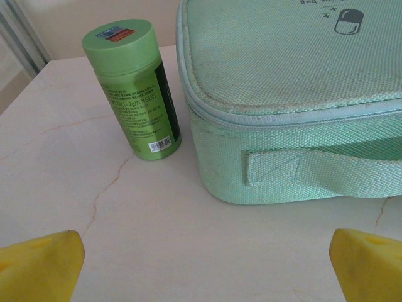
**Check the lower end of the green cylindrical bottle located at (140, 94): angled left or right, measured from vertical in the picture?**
right

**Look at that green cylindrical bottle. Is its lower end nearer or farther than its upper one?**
farther

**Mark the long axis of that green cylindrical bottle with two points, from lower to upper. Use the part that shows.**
(163, 157) and (113, 22)

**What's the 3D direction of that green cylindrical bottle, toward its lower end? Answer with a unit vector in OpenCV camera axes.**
(0.14, 0.70, 0.70)

